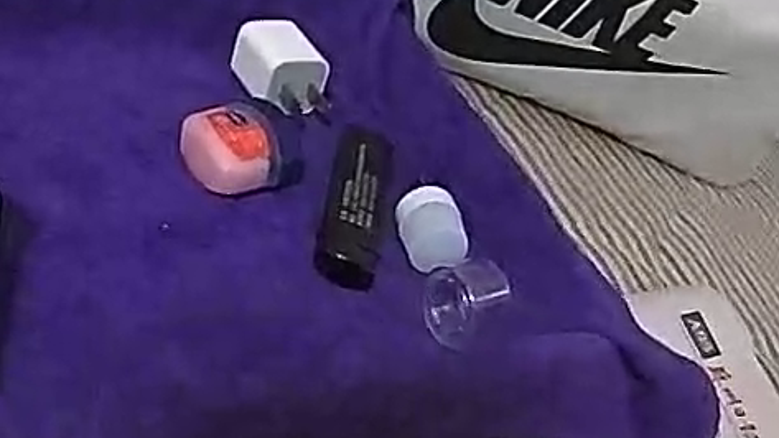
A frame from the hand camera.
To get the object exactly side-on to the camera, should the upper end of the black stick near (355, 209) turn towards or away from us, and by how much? turn it towards us by 52°
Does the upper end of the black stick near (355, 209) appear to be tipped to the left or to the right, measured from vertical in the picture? to the right
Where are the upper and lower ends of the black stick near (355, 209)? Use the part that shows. (366, 129) and (342, 288)
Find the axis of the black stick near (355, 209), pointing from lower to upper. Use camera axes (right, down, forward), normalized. x=0.08, y=-0.62, z=0.78
